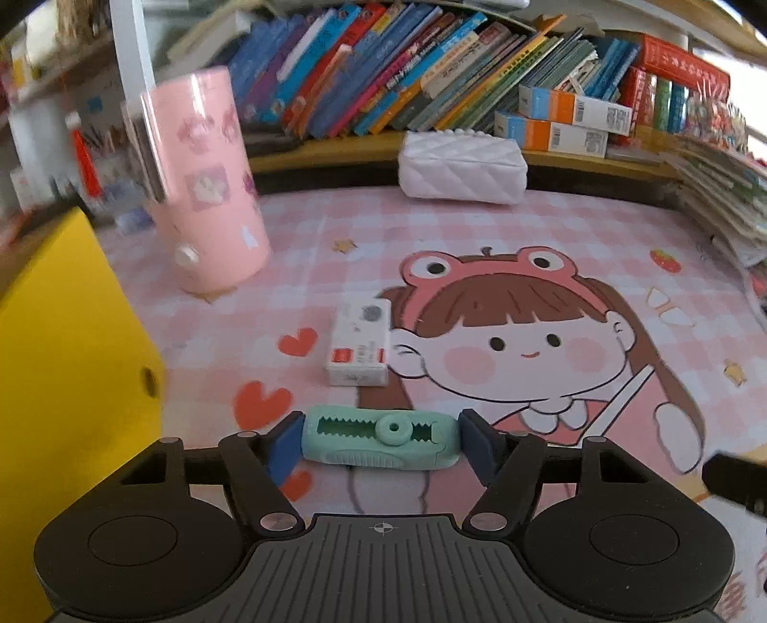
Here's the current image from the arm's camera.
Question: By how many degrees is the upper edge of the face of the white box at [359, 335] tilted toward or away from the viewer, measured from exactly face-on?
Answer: Away by 45 degrees.

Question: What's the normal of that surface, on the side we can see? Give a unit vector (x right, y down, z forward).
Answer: x=-0.02, y=-0.75, z=-0.66

